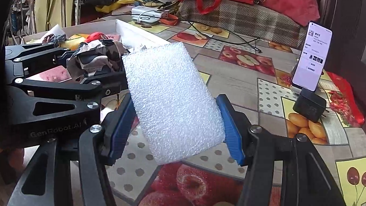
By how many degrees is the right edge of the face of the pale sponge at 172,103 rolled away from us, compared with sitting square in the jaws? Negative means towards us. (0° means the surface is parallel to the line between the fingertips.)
-2
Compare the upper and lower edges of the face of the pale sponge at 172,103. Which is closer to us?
Lower.
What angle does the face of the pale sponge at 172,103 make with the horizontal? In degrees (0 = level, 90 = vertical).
29°.
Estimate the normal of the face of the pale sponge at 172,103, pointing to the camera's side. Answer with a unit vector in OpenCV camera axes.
(0.01, -0.34, -0.94)
